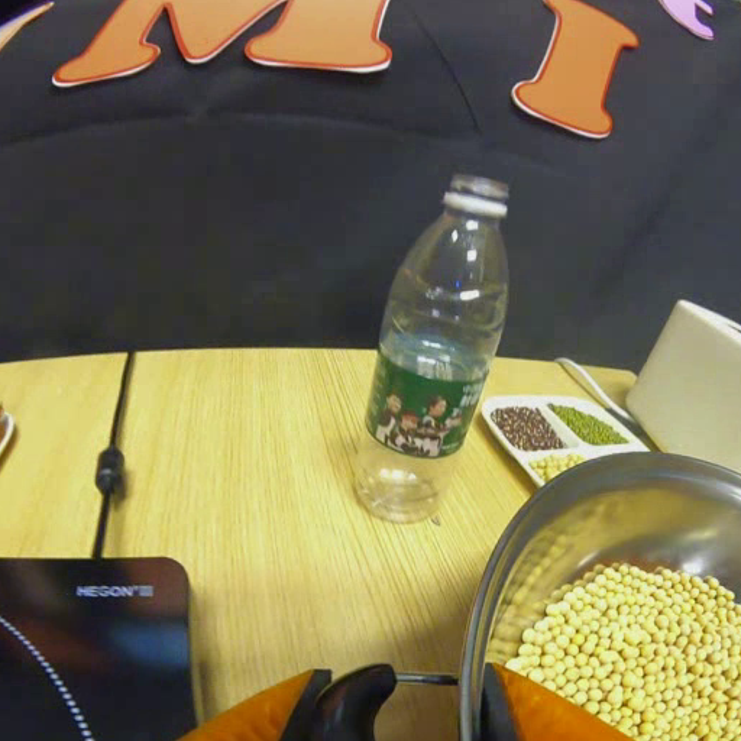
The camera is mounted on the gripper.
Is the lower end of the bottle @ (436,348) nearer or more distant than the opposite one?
More distant.
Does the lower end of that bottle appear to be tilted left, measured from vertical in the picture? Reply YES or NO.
YES
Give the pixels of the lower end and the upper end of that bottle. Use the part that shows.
(392,520) and (477,177)
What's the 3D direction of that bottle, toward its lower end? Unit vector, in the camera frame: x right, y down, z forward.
[-0.14, 0.92, 0.35]
